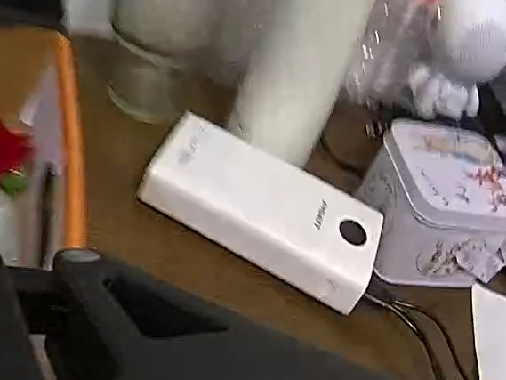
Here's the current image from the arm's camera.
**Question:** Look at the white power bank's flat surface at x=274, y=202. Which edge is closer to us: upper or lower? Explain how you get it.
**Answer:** Normal (right, down, forward): [0.34, -0.67, -0.66]
Result: the lower edge

